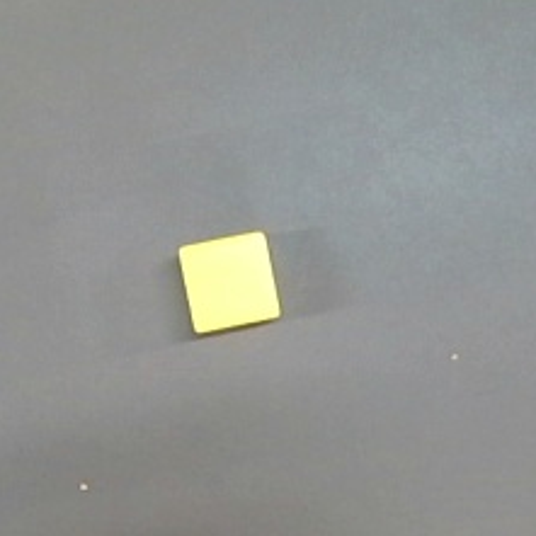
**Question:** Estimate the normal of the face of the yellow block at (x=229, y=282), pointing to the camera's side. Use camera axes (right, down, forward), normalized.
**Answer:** (-0.01, 0.00, -1.00)

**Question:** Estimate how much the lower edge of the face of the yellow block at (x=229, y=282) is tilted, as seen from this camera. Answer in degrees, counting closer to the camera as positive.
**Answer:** -1

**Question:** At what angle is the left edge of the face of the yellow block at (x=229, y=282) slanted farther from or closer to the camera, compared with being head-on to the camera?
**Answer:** 3 deg farther from the camera.

